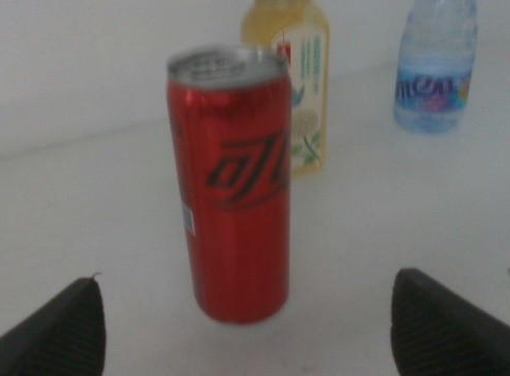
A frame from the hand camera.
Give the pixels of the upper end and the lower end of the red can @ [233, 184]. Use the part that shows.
[222, 46] and [245, 322]

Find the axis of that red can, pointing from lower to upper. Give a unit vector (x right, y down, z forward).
[-0.04, -0.84, -0.55]

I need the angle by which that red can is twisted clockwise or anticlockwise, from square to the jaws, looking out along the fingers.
anticlockwise by 2°

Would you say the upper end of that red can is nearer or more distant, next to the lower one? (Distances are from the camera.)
nearer

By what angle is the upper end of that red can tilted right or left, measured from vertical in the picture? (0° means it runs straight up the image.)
left by 5°

